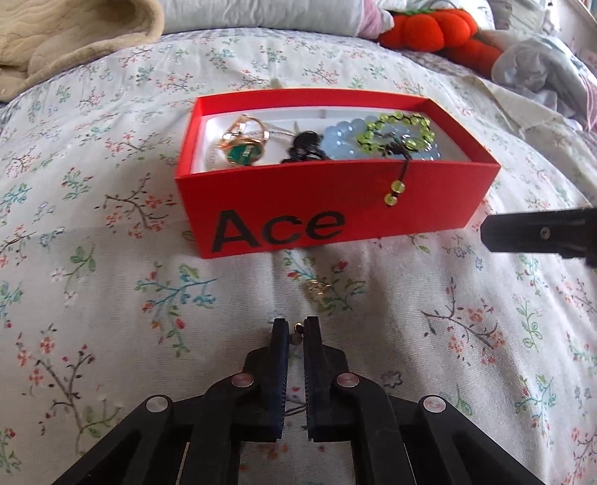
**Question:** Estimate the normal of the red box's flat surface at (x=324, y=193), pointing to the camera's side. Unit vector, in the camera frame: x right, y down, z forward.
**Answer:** [0.18, 0.78, -0.60]

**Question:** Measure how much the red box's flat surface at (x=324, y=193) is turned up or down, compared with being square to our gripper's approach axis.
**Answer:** down by 39 deg

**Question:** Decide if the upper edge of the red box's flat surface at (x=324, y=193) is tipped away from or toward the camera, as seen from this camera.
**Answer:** toward

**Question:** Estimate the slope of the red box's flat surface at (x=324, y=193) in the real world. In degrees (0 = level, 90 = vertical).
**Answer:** 88 deg

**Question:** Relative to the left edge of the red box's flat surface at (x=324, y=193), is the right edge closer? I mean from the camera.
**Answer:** no

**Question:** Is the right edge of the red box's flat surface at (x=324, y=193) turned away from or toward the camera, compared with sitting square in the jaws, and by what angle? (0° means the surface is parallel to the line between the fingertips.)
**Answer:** away by 10 deg

